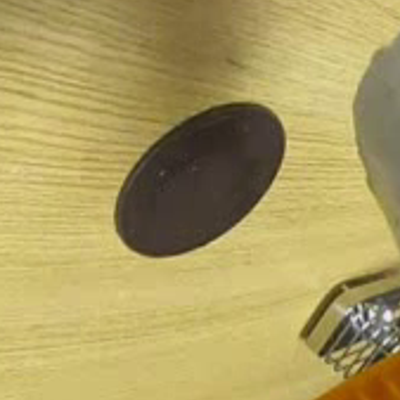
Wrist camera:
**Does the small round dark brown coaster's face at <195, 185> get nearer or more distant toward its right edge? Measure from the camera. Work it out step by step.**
Normal (right, down, forward): [0.63, 0.64, -0.45]
Result: more distant

